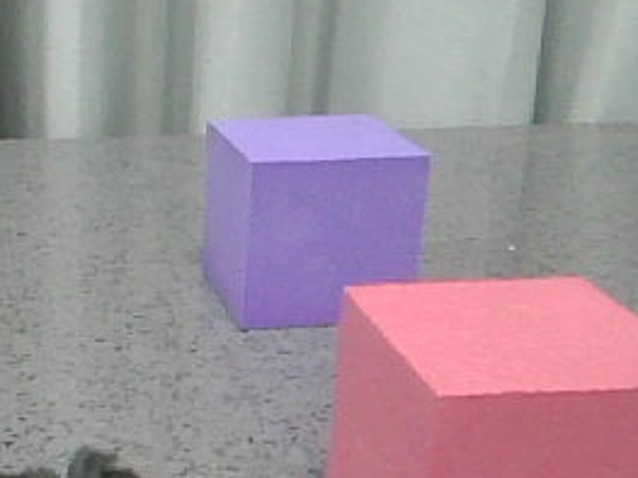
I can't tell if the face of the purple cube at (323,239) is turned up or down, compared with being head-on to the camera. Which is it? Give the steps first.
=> Normal (right, down, forward): [0.29, 0.33, -0.90]
Result: Down.
